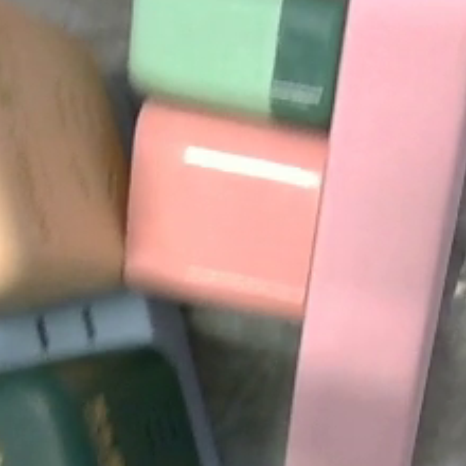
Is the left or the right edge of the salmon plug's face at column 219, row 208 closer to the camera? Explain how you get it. Normal (right, down, forward): [-0.30, -0.01, -0.95]
Result: Right
